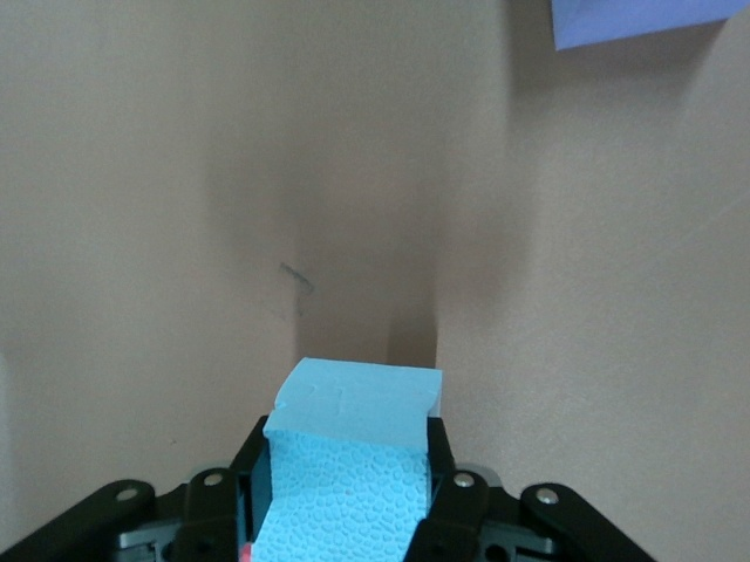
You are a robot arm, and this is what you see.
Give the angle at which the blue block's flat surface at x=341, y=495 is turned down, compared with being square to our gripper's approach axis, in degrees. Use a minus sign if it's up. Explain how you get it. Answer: Normal (right, down, forward): x=-0.13, y=0.14, z=-0.98
Fingers: x=0.01, y=-0.08, z=1.00
Result: 3
